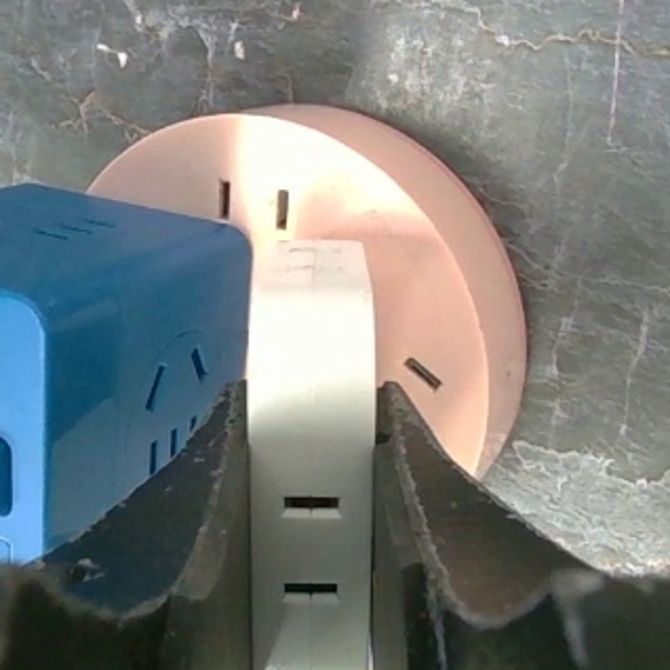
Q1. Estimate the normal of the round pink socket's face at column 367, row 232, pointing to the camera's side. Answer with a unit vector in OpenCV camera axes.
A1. (-0.38, 0.25, -0.89)

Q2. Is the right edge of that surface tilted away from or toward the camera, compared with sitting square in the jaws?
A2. toward

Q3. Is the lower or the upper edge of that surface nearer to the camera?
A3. upper

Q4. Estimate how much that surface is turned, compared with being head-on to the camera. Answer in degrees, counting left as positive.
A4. 21

